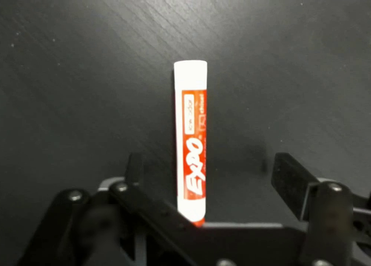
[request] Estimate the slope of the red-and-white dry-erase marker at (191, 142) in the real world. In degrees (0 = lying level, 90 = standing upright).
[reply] 1°.
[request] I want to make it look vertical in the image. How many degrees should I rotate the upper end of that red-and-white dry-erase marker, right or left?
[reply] Turn it right by 1°.
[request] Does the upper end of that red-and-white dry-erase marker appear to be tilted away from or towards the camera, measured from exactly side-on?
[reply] Towards the camera.
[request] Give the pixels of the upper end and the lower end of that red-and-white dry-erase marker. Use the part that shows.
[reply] (190, 60) and (192, 226)
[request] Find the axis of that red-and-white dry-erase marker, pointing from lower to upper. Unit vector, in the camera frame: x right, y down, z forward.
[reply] [-0.01, -0.99, -0.11]
